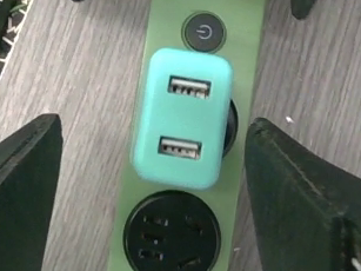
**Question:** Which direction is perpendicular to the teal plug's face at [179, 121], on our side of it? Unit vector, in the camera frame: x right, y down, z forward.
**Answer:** (0.10, 0.02, -0.99)

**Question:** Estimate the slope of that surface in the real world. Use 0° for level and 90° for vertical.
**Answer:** 2°

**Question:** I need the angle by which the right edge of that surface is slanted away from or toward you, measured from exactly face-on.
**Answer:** 6° away from me

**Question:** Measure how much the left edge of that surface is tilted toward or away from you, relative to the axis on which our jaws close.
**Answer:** 3° toward me

